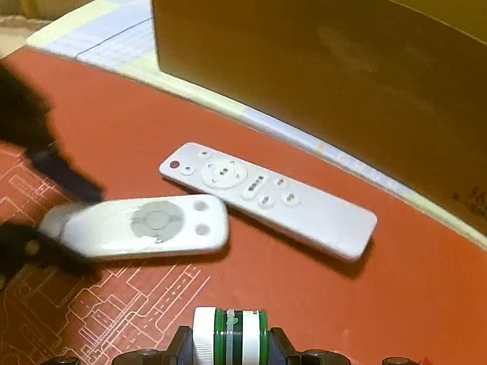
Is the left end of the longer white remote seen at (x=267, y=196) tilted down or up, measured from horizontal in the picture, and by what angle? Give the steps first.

Ends: left (x=165, y=153); right (x=367, y=243)
Result: 24 deg up

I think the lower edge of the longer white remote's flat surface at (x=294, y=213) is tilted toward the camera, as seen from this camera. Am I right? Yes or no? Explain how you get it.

Normal (right, down, forward): (-0.03, -0.71, -0.71)
Result: yes

